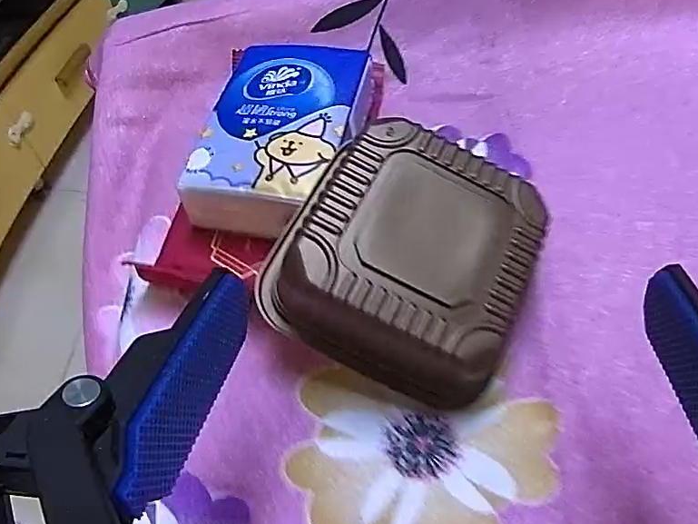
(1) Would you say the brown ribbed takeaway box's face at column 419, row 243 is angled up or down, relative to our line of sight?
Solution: up
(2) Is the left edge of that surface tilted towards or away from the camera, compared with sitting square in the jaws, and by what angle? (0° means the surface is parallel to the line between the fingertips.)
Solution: 13 degrees towards
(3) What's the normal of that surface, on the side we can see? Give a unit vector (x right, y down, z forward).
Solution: [0.10, -0.35, -0.93]
